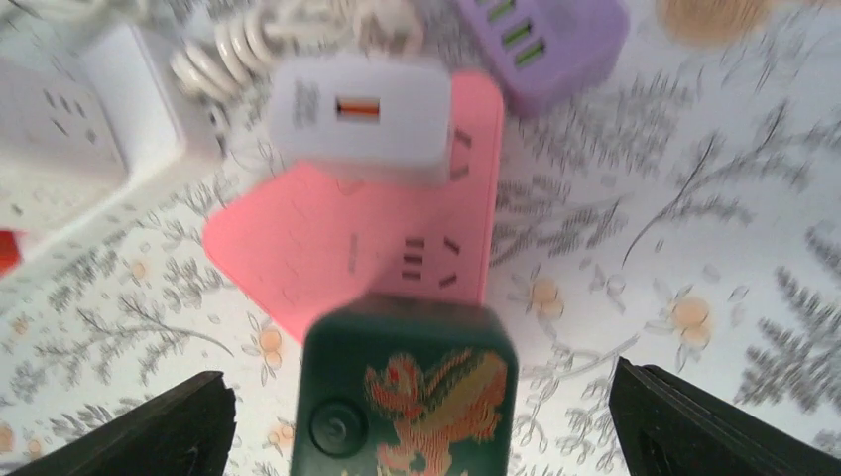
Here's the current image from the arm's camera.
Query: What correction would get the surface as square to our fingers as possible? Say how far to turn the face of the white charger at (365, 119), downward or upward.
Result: turn it down by 25 deg
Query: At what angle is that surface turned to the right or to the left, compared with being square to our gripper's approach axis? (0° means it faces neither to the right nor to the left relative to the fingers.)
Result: left by 3 deg
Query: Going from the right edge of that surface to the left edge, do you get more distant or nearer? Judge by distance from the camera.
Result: more distant
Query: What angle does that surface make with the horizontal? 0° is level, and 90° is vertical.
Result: 10 deg
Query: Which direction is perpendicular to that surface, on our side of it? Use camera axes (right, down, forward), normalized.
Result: [-0.08, 0.01, -1.00]
